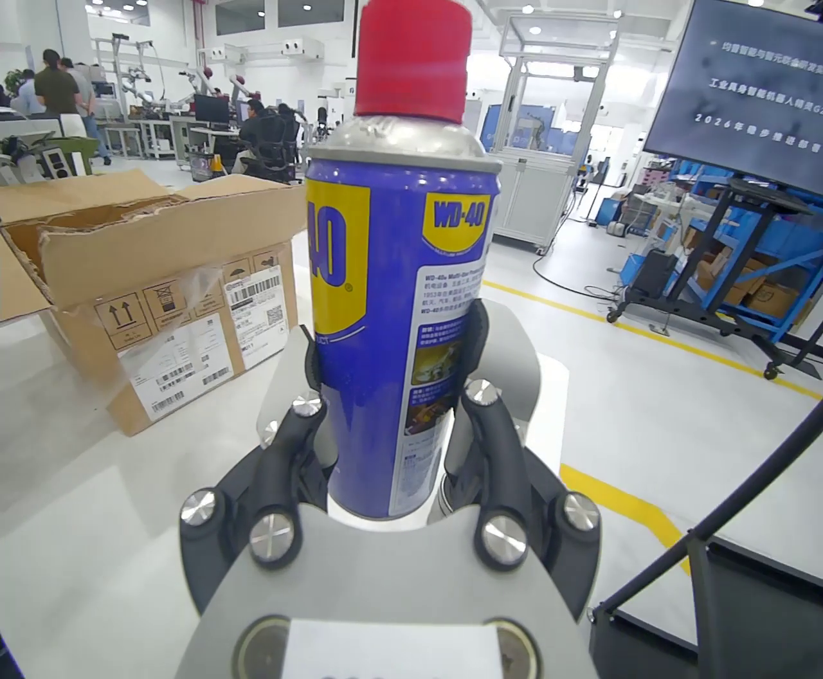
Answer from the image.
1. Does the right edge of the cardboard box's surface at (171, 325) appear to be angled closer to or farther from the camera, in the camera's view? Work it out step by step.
Normal (right, down, forward): x=0.83, y=0.42, z=-0.35
Result: Farther
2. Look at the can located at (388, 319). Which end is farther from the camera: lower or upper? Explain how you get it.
Ends: upper (388, 116); lower (386, 519)
Axis, lower to upper (right, down, forward): x=0.04, y=-0.89, z=-0.46
Result: Lower
